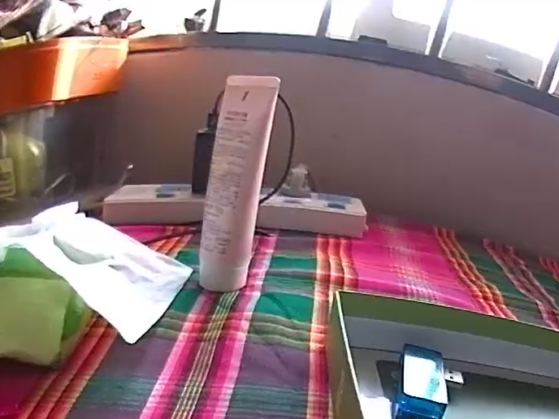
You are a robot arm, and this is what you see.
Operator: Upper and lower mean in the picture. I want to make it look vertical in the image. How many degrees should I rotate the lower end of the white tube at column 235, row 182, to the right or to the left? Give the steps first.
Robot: Ends: lower column 220, row 292; upper column 256, row 75
Result: turn it to the right by 9 degrees
